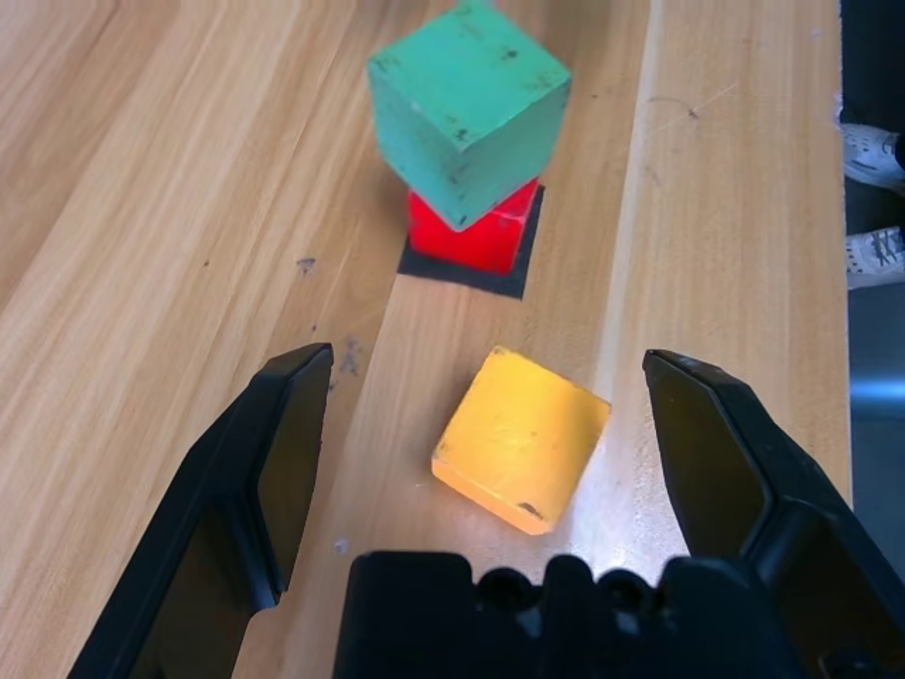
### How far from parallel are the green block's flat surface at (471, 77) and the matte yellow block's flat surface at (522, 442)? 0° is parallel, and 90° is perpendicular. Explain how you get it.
Normal (right, down, forward): (0.01, -0.38, -0.92)
Other normal: (-0.02, -0.38, -0.92)
Result: 1°

